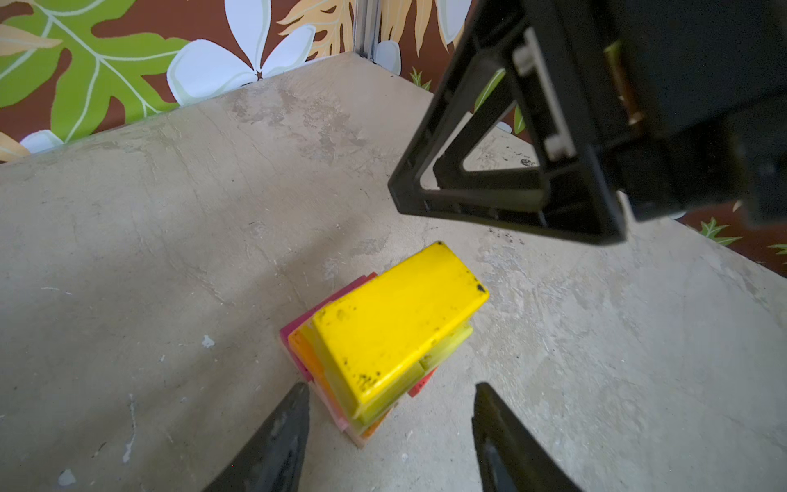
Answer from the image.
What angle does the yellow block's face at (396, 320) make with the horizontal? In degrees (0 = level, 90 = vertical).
1°.
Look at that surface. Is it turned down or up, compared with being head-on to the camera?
Up.
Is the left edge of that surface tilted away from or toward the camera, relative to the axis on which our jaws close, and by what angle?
10° toward the camera.
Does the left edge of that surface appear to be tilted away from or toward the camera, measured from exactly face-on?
Toward the camera.
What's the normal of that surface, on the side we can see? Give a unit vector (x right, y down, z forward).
(0.19, -0.59, -0.78)
